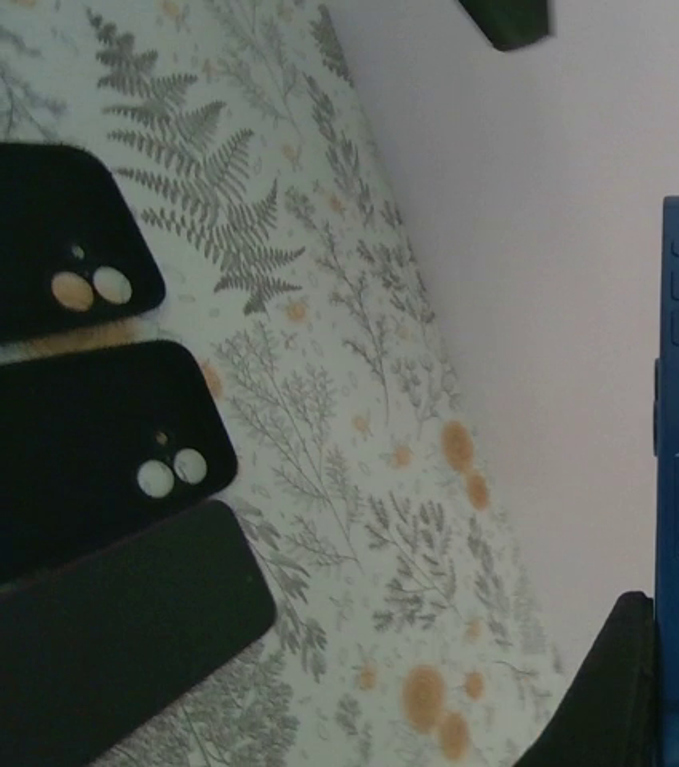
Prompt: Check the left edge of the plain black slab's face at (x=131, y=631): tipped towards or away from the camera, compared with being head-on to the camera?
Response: Towards

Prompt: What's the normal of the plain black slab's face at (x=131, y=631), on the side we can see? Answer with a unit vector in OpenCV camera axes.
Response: (0.70, -0.25, -0.68)

